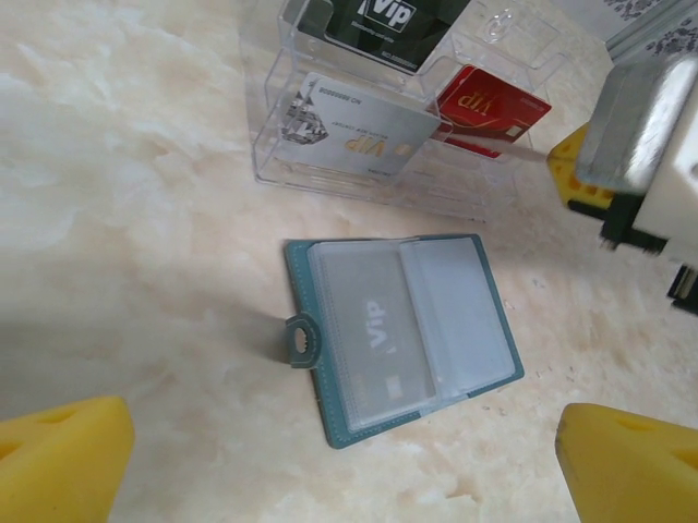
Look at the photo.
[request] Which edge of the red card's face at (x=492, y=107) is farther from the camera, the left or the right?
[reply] Right
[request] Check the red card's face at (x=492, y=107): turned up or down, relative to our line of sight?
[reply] Down
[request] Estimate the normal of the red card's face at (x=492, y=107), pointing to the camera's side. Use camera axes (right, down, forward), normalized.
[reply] x=0.23, y=0.87, z=-0.44
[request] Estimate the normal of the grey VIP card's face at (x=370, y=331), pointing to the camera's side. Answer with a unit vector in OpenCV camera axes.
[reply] x=0.52, y=-0.34, z=-0.79
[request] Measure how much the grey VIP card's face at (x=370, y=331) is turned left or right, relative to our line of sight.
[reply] Right by 35°
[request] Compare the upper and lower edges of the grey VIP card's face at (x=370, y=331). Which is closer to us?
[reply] Lower
